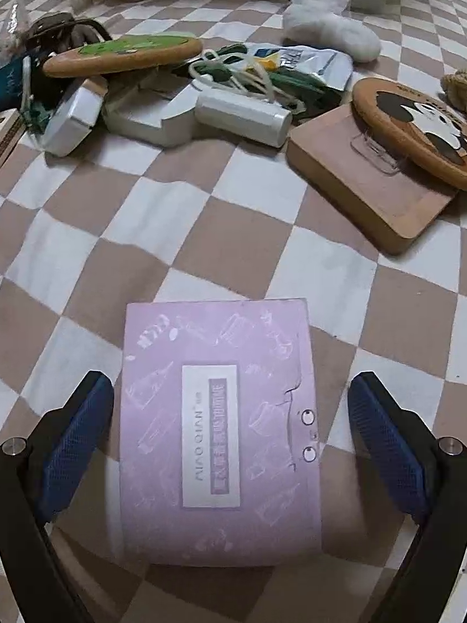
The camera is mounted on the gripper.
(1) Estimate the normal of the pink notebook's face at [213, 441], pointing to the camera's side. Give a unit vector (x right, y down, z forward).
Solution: x=-0.03, y=-0.34, z=-0.94
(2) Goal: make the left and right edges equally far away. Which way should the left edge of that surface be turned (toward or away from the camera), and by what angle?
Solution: Turn it toward the camera by 5°.
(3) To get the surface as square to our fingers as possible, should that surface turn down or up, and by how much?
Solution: Turn it down by 39°.
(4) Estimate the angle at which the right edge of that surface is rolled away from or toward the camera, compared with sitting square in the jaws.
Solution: Toward by 2°.
